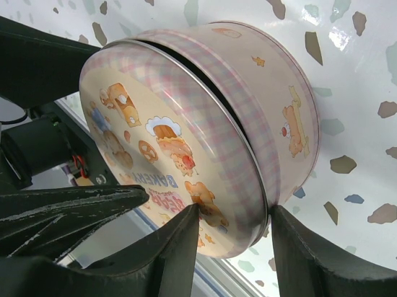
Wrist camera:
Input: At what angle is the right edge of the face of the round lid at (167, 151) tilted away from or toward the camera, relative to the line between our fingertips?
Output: 38° toward.
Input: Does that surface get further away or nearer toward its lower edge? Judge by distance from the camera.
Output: Further away.
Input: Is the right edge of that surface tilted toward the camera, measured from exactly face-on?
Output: Yes.
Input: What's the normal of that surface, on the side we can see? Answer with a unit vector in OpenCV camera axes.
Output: x=-0.69, y=0.48, z=-0.55
